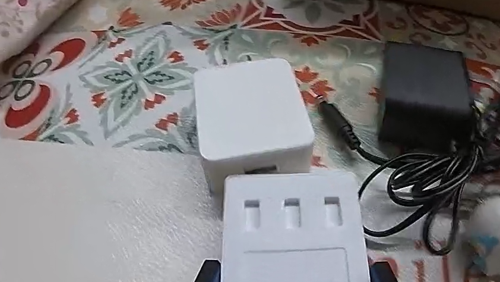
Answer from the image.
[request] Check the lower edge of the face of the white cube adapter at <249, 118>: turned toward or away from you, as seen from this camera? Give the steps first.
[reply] Normal (right, down, forward): [-0.04, -0.62, -0.78]
Result: toward me
